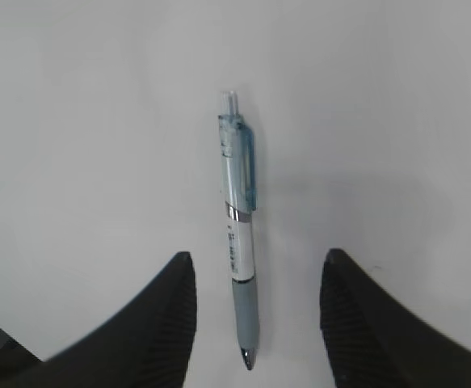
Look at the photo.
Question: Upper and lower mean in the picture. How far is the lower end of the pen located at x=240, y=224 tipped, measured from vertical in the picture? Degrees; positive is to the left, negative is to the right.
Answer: -4

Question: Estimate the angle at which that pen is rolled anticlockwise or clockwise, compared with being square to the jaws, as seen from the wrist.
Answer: 3 degrees anticlockwise.

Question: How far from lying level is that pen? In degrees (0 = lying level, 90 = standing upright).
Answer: 1 degree.

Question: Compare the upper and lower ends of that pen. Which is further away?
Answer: The lower end.

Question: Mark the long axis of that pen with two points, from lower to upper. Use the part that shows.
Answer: x=249, y=369 and x=231, y=91

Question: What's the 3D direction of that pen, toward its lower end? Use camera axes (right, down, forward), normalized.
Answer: [0.07, 0.96, 0.26]

